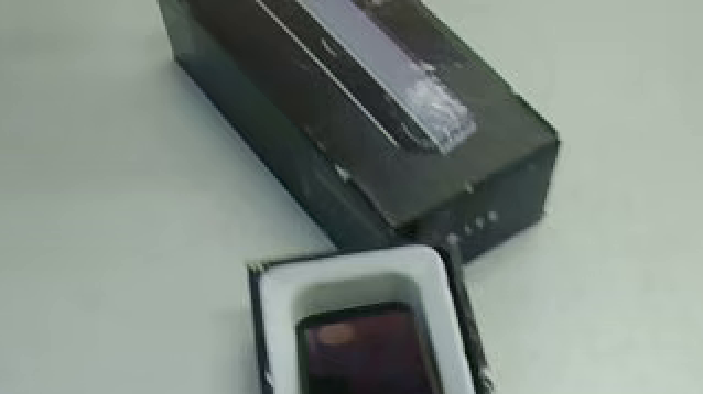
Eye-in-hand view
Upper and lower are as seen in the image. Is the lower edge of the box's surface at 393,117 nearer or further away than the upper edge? Nearer.
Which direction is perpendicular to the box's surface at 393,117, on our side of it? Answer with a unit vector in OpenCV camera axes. x=-0.04, y=-0.73, z=-0.69
